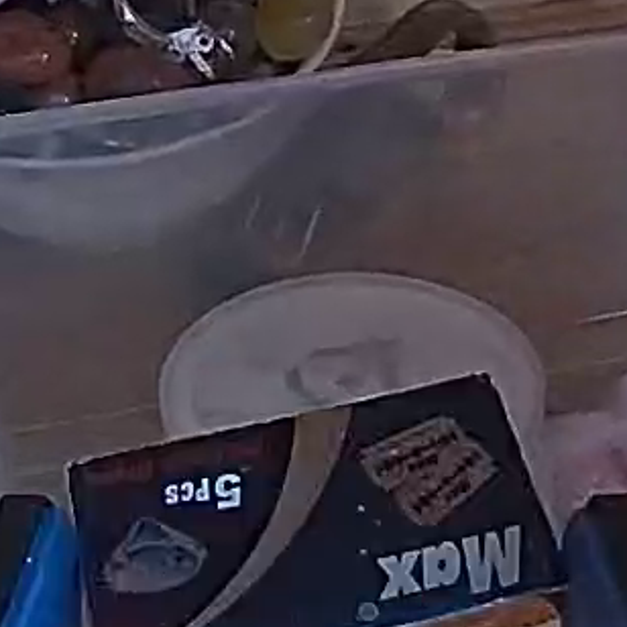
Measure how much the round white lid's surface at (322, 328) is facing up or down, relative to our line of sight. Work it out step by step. Normal (right, down, forward): (0.00, -0.78, -0.62)
Result: up by 51°
